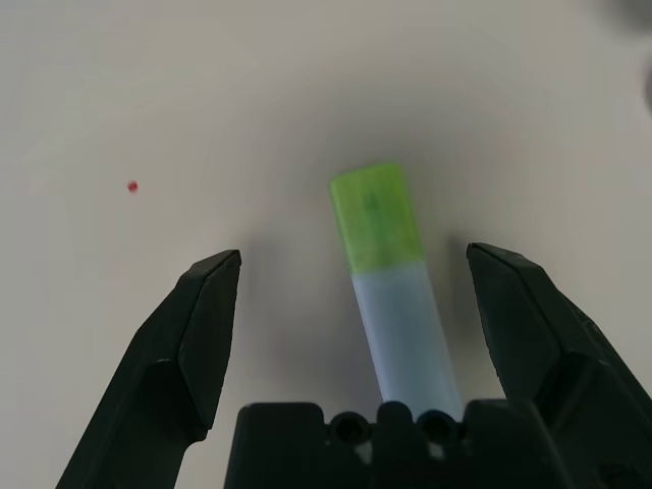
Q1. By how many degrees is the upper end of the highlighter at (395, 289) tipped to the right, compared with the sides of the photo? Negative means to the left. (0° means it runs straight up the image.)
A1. -13

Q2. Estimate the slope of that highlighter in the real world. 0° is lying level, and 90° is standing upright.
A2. 0 deg

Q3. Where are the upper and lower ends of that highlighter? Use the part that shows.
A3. (367, 166) and (424, 423)

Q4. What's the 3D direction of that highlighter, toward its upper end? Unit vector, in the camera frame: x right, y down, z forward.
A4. [-0.20, -0.97, 0.12]

